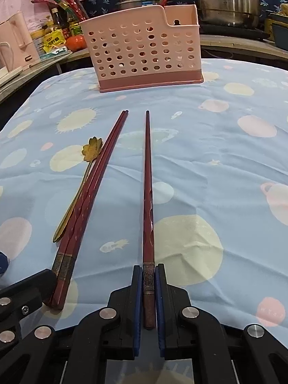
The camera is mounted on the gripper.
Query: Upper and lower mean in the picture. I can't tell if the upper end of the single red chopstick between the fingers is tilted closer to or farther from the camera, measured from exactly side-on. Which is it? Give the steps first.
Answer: Ends: upper x=147, y=110; lower x=149, y=330
Axis, lower to upper (right, down, forward): (0.01, -0.72, 0.69)
Result: farther
